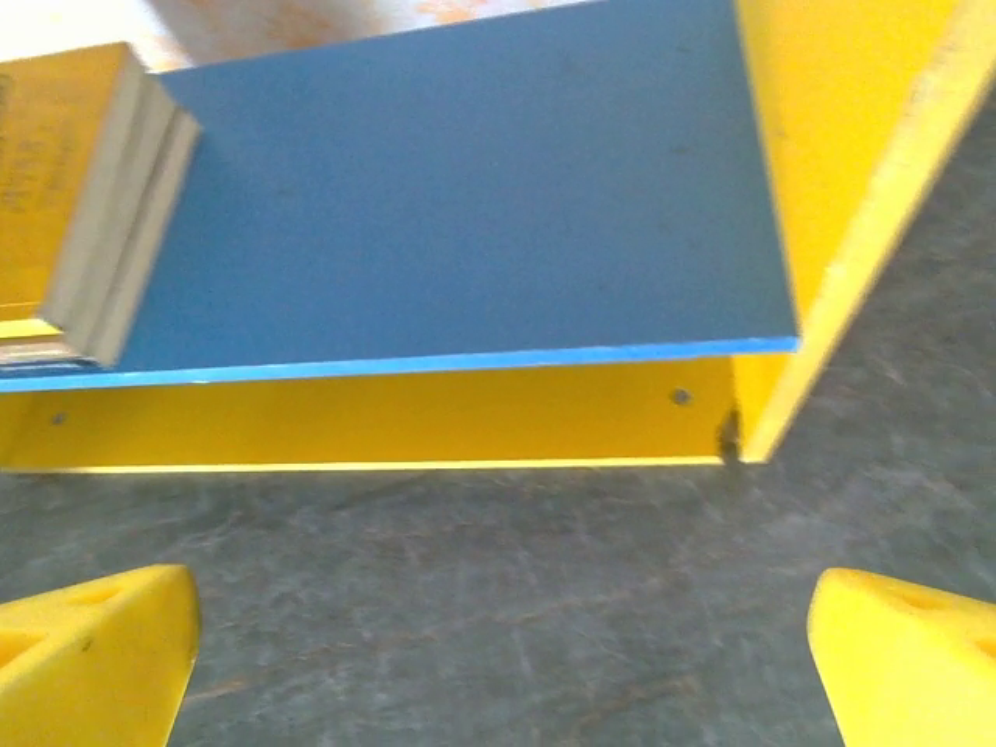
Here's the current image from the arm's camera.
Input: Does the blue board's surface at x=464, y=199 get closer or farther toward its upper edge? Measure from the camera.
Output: farther
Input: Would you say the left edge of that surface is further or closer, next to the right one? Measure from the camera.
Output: further
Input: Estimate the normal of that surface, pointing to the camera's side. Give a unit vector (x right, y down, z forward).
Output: x=-0.20, y=-0.42, z=-0.88
